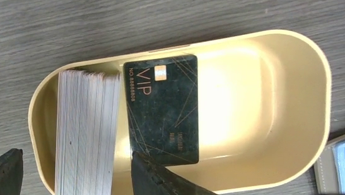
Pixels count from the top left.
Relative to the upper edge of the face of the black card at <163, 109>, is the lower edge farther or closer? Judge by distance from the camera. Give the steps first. Normal (right, down, forward): [0.27, 0.13, -0.95]
Result: farther
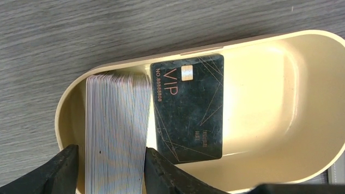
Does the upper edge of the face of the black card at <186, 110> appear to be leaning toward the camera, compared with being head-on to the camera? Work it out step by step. Normal (right, down, forward): [0.25, 0.21, -0.95]
Result: yep
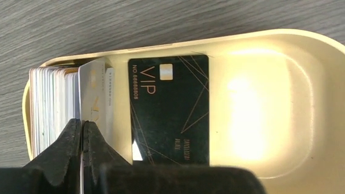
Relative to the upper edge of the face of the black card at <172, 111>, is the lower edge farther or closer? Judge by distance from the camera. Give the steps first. Normal (right, down, forward): [-0.08, 0.18, -0.98]
Result: farther
